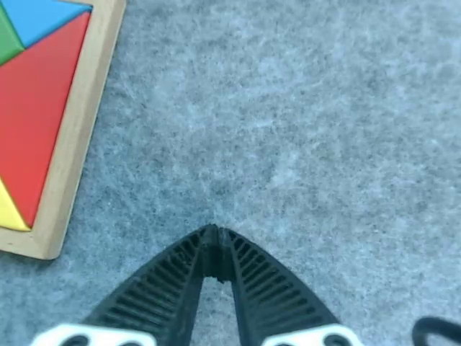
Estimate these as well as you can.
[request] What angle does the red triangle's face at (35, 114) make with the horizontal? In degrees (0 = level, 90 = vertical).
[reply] 3 degrees
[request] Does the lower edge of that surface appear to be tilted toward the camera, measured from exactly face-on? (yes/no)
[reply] yes
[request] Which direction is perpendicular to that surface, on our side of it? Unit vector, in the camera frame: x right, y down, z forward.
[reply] [-0.04, -0.14, -0.99]
